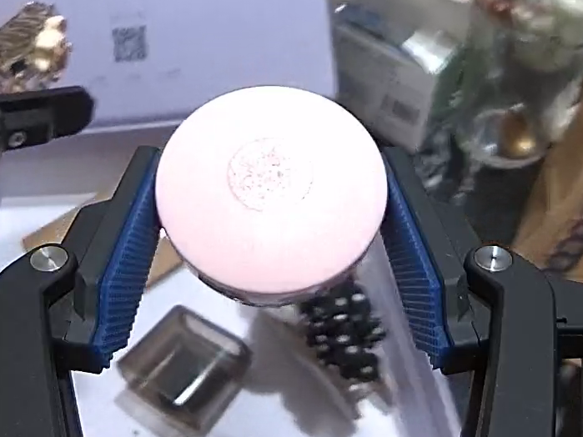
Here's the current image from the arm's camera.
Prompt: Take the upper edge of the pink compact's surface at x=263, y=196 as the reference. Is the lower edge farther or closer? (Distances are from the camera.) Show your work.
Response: Normal (right, down, forward): x=0.02, y=-0.28, z=-0.96
Result: closer

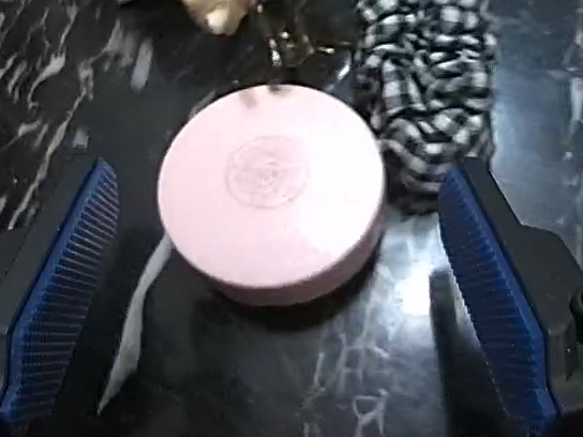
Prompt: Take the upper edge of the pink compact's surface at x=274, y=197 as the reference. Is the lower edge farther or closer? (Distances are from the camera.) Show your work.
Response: Normal (right, down, forward): x=-0.15, y=-0.37, z=-0.92
Result: closer

